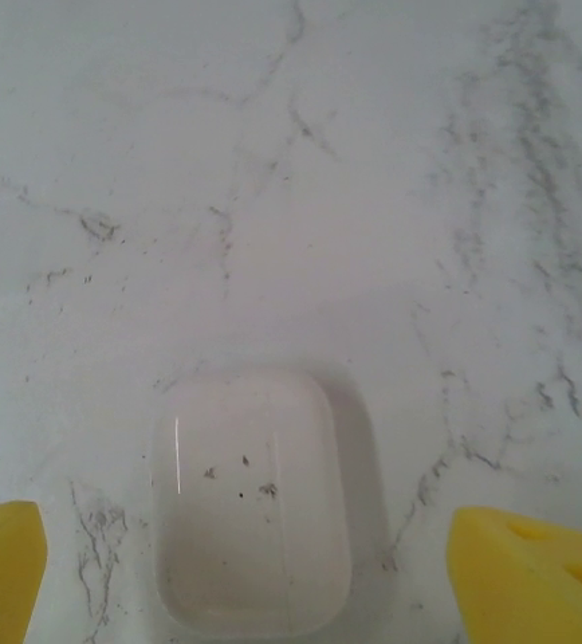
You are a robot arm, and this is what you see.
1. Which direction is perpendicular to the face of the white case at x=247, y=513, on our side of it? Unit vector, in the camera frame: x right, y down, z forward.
[0.00, -0.28, -0.96]
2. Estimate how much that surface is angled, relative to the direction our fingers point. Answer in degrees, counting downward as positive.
-42
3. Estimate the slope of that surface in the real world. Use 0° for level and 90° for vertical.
1 degree
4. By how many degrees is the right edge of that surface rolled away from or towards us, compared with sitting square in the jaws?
Towards by 5 degrees
